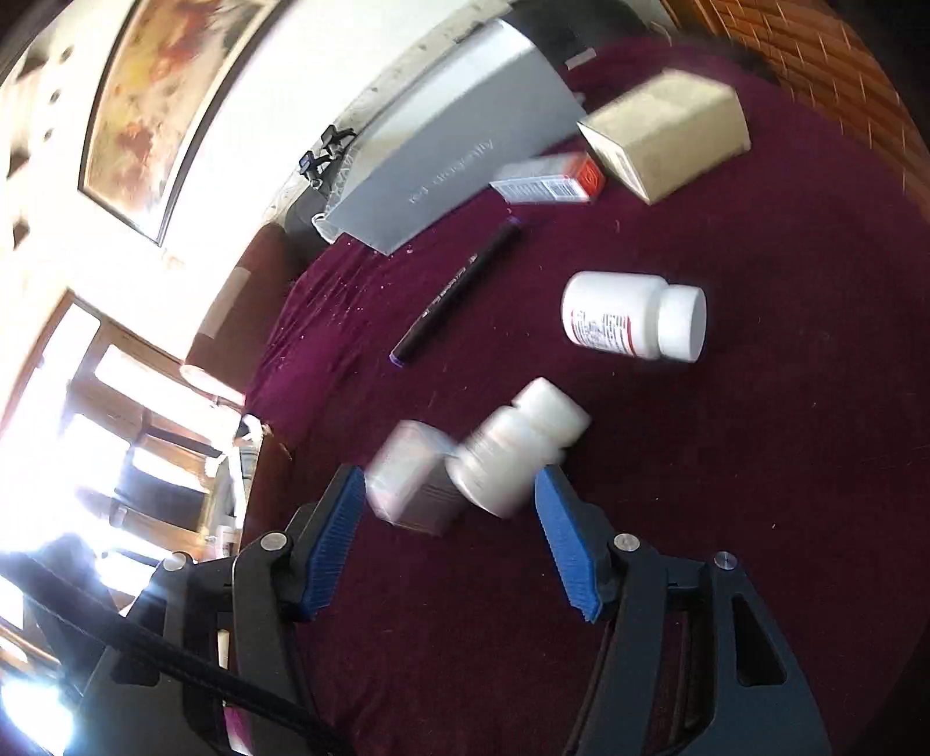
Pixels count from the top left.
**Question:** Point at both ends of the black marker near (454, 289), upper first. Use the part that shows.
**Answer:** (518, 219) and (391, 361)

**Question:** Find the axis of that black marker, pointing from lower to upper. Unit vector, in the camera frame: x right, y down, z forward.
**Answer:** x=0.67, y=-0.71, z=-0.19

